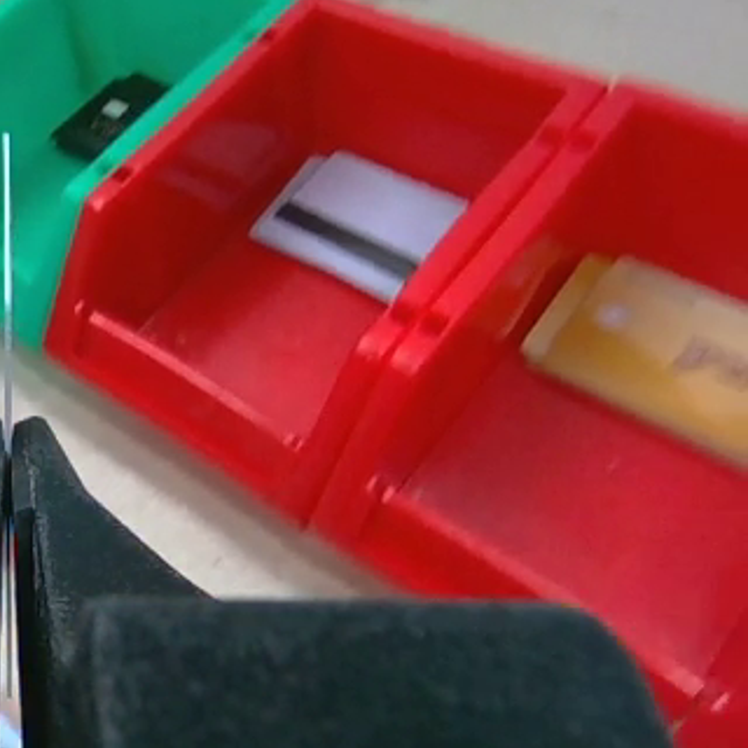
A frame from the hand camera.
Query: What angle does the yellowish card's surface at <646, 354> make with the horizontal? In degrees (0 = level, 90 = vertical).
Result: 3 deg.
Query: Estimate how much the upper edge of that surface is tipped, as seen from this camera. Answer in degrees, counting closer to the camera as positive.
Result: -33
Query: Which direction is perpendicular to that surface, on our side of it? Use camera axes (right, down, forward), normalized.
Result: x=0.05, y=-0.52, z=-0.86
